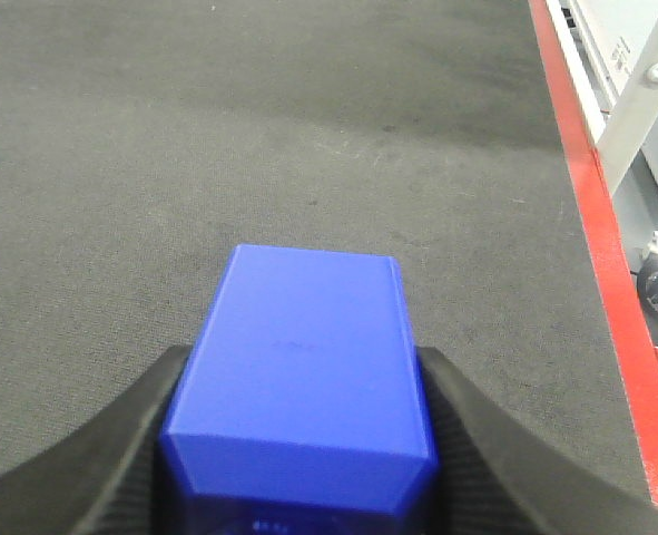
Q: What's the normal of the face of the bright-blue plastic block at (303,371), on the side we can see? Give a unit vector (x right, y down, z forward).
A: (0.06, -0.88, -0.47)
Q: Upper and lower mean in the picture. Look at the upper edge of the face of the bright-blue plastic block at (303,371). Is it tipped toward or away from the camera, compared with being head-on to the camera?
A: away from the camera
